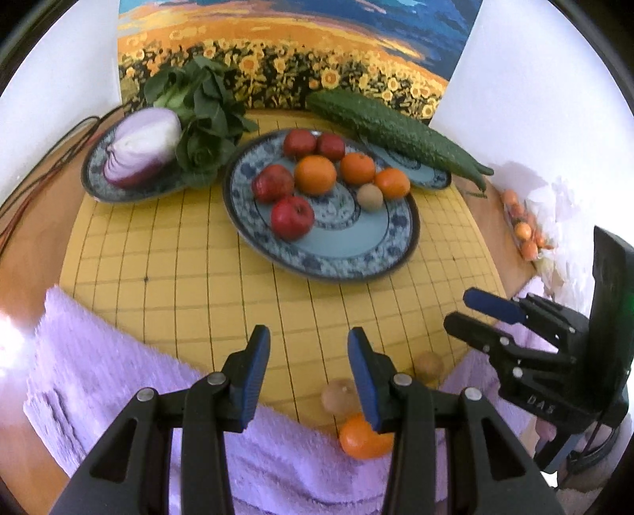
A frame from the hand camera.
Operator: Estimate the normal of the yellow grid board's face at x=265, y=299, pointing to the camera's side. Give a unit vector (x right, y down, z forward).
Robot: [0.27, -0.46, -0.84]
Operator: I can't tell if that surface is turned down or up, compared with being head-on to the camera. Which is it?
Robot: Up.
